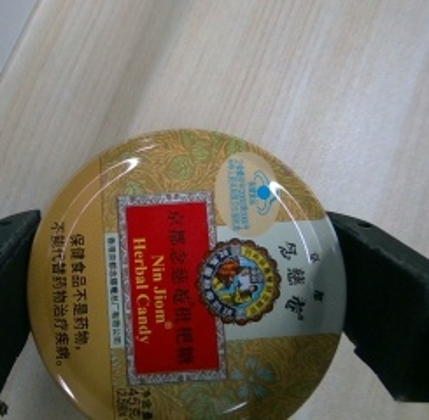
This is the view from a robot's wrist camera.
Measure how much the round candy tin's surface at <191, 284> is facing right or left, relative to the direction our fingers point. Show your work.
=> Normal (right, down, forward): [0.17, -0.09, -0.98]
Fingers: [-0.17, -0.30, 0.94]
Result: 0 degrees.
